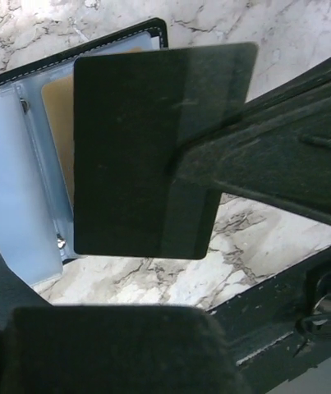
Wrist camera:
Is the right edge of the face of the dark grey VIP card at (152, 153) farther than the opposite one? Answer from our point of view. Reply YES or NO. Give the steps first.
Normal (right, down, forward): (0.22, 0.47, -0.86)
Result: YES
